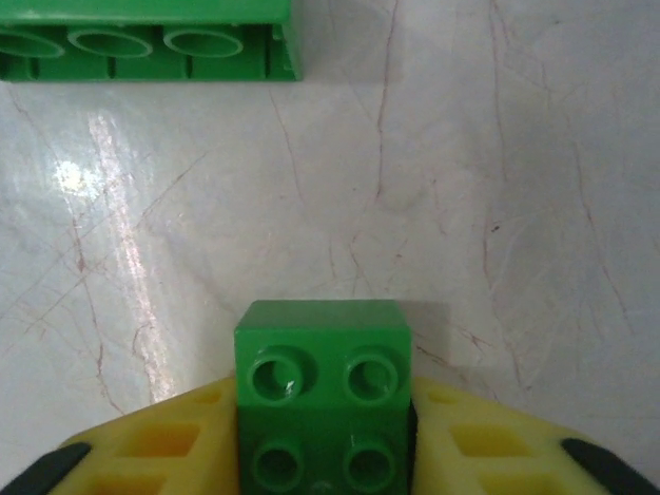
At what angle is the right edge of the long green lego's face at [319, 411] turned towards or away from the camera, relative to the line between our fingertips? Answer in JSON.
{"direction": "none", "degrees": 0}
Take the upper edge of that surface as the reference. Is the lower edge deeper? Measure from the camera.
yes
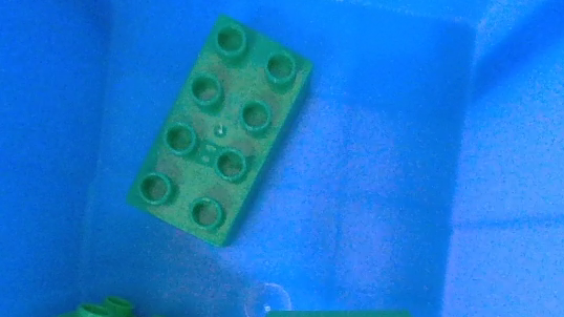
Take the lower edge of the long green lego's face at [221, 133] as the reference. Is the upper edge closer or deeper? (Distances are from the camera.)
deeper
